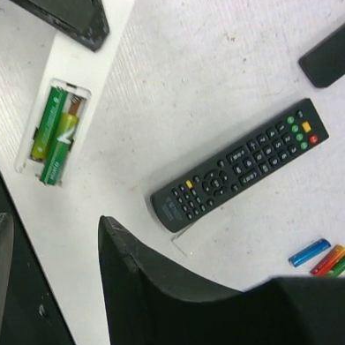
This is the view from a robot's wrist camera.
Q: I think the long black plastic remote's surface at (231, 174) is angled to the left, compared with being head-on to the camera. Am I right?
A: No.
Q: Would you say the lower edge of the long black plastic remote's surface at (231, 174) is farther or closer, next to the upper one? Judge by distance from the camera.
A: Farther.
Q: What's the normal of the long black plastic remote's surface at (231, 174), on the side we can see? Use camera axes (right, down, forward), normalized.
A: (0.30, 0.13, -0.95)
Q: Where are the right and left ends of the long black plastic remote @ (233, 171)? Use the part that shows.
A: (323, 115) and (158, 217)
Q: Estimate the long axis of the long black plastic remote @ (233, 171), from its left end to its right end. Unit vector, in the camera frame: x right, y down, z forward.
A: (0.83, -0.53, 0.19)
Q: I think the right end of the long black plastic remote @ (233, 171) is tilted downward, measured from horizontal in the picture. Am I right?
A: No.
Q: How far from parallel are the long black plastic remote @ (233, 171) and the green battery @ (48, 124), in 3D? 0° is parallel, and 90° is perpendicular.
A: 40°.
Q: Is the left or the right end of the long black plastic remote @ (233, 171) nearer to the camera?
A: The left end.
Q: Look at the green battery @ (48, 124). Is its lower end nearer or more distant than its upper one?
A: More distant.
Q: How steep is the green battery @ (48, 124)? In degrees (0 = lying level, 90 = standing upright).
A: 7°.
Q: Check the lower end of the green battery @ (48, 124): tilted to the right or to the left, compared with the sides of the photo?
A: To the left.
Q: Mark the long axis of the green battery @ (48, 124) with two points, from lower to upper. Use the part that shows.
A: (36, 160) and (60, 88)
